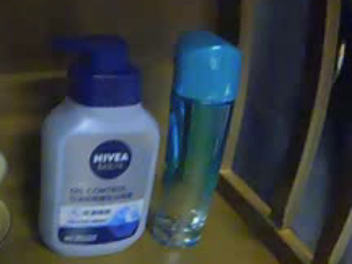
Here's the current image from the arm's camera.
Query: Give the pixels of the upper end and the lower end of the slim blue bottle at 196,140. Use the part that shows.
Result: 209,33 and 171,247
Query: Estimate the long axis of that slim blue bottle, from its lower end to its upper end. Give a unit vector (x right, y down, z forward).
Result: [0.15, -0.87, -0.46]
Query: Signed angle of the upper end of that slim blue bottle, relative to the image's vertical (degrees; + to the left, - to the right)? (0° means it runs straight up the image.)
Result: -10
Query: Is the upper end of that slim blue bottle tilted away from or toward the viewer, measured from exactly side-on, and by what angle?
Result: Toward by 30°.
